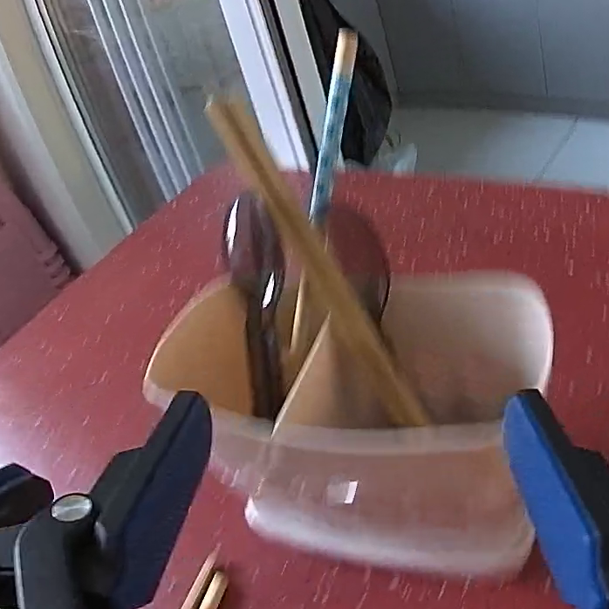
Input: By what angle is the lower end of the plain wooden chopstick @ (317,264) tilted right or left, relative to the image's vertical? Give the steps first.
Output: Ends: lower (419,430); upper (218,97)
Result: Right by 31 deg.
